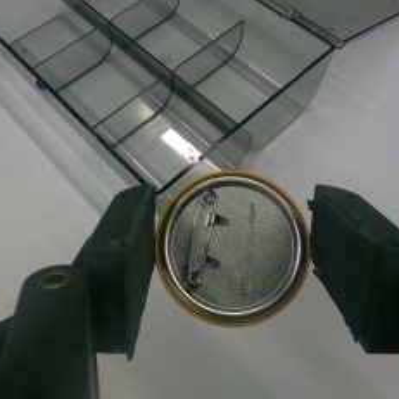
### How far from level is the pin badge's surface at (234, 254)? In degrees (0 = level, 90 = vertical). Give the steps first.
Normal (right, down, forward): (-0.01, -0.24, -0.97)
Up: (-0.03, -0.41, -0.91)
Result: 11°

